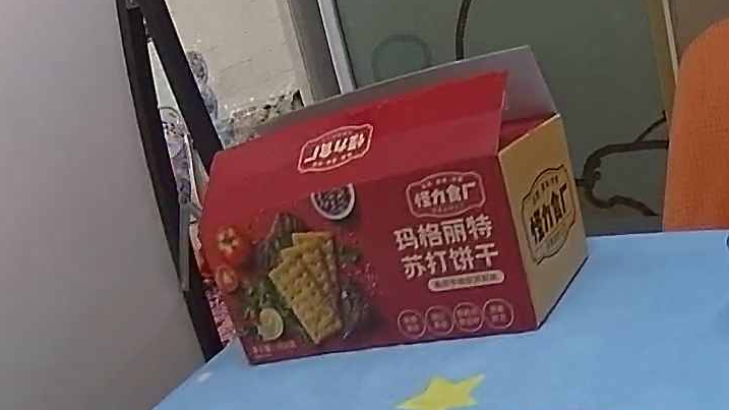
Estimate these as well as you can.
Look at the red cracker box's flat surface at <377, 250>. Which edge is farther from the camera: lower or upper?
Lower.
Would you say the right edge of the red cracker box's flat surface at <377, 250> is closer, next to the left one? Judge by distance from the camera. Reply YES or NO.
YES
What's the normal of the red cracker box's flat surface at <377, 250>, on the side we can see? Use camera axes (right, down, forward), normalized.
[-0.48, 0.28, -0.83]
